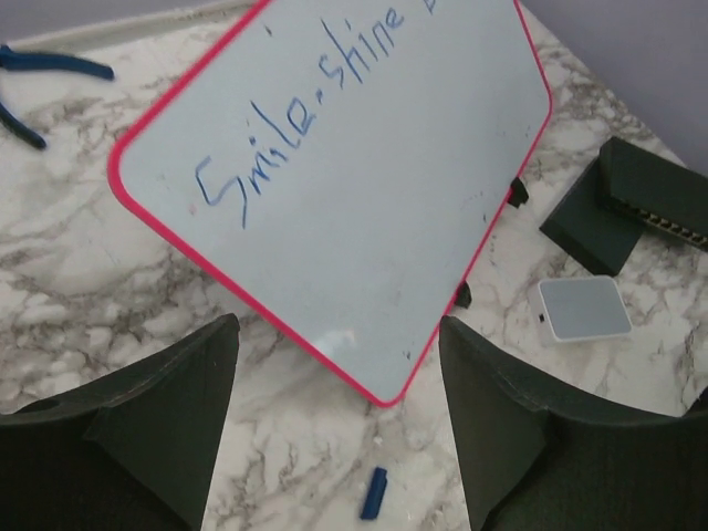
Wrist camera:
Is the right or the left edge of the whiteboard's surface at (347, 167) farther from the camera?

the right edge

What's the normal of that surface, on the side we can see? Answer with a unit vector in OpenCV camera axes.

(0.64, 0.09, -0.76)

